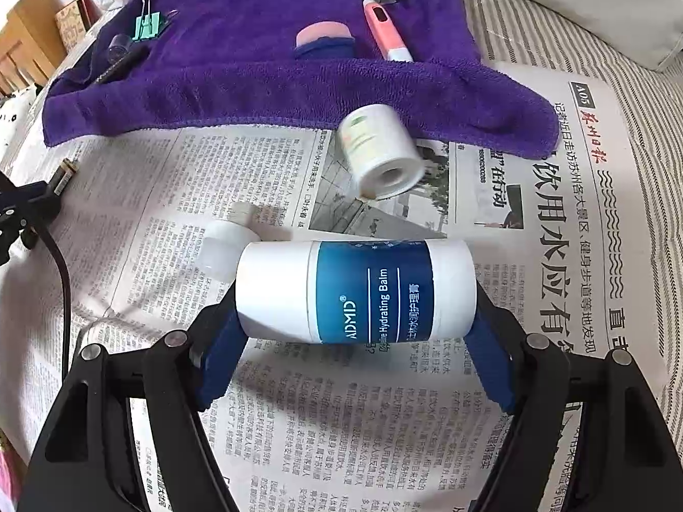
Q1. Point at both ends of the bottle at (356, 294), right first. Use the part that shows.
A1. (476, 288) and (235, 290)

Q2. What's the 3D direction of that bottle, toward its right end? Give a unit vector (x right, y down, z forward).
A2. (1.00, -0.01, -0.07)

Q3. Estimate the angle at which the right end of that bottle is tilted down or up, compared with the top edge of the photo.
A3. 0°.

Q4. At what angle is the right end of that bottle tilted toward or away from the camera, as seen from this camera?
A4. Toward by 1°.

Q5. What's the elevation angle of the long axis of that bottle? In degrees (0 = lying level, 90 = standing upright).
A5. 4°.

